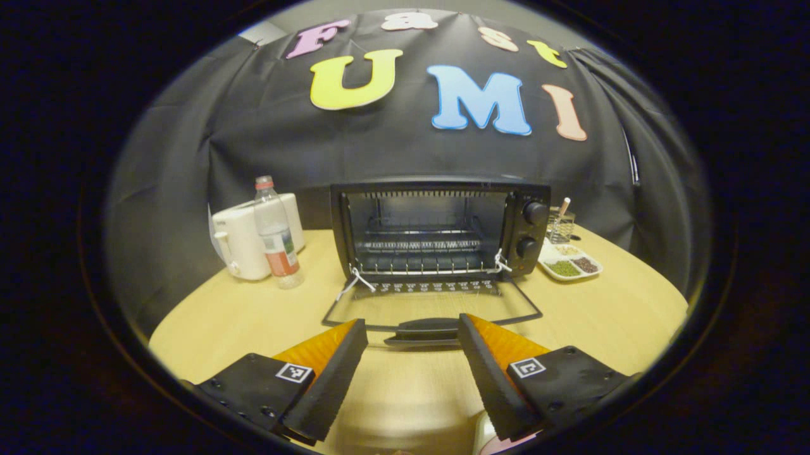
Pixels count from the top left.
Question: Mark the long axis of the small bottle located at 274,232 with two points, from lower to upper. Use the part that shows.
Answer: 293,287 and 263,175

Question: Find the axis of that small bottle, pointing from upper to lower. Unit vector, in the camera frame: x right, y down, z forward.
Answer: x=0.08, y=0.96, z=0.28

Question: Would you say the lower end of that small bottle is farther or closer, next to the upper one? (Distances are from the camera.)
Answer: Farther.

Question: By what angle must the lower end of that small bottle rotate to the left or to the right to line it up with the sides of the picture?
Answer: Turn it left by 15°.

